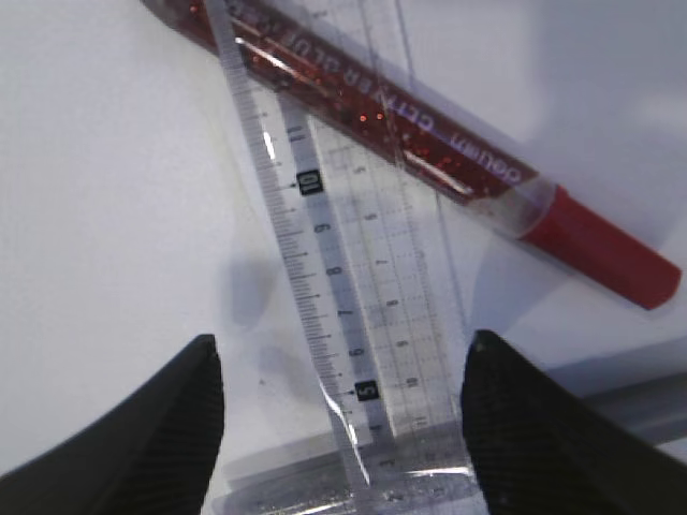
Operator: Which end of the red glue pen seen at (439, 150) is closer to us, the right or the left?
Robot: left
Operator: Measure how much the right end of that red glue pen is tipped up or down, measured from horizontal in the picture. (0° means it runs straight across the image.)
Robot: down by 32 degrees
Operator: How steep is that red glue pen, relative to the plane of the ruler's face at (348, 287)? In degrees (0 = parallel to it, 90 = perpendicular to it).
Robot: 3 degrees
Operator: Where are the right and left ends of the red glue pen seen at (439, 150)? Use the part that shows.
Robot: (672, 296) and (220, 12)
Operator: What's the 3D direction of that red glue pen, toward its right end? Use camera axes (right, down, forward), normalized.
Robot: [0.86, 0.50, 0.12]
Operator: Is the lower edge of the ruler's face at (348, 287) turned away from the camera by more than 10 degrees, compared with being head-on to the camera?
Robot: yes
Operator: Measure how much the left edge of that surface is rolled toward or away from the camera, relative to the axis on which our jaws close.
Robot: 0 degrees
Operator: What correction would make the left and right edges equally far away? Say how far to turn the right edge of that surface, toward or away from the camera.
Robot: turn it toward the camera by 2 degrees
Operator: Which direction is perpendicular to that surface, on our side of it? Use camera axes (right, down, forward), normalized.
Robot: [0.02, 0.32, -0.95]
